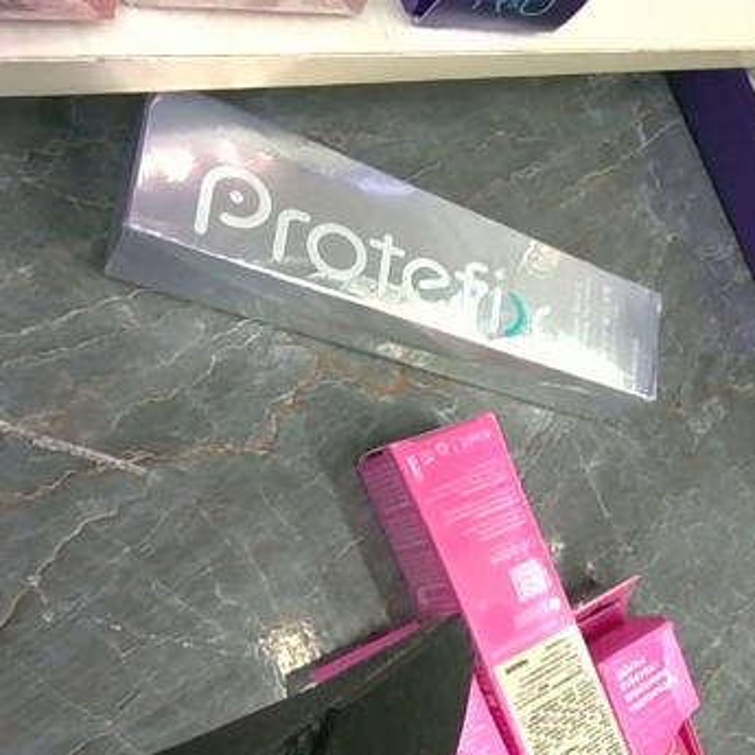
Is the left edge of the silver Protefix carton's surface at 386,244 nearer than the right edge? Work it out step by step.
Normal (right, down, forward): x=0.38, y=-0.25, z=-0.89
Result: Yes.

